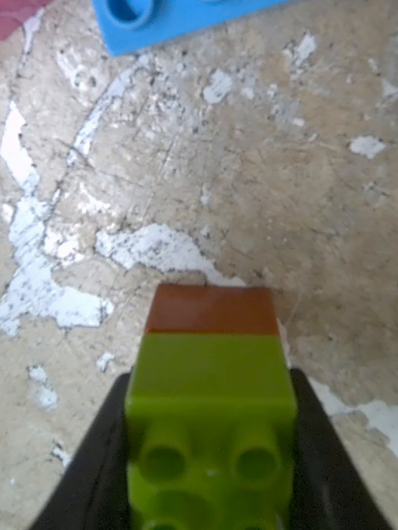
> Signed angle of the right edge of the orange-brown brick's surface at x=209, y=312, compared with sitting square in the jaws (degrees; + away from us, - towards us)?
0
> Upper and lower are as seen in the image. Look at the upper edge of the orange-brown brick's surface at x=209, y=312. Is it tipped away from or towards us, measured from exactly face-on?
away
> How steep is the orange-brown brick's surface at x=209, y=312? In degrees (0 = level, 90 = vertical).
85 degrees
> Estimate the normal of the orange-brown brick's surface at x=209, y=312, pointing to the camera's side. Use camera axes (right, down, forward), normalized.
x=0.01, y=-0.85, z=-0.53
